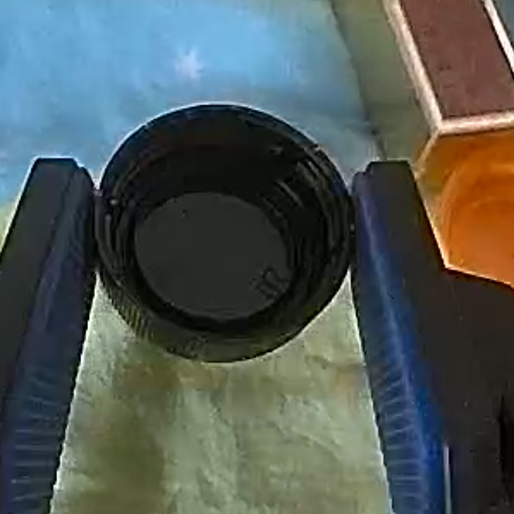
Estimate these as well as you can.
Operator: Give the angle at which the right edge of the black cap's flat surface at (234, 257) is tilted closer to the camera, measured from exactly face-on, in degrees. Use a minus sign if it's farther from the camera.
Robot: -5
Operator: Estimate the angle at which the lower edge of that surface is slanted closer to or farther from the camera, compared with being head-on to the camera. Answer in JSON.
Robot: {"direction": "closer", "degrees": 3}
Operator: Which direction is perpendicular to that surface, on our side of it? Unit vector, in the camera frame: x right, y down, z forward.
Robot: x=0.11, y=-0.06, z=-0.99
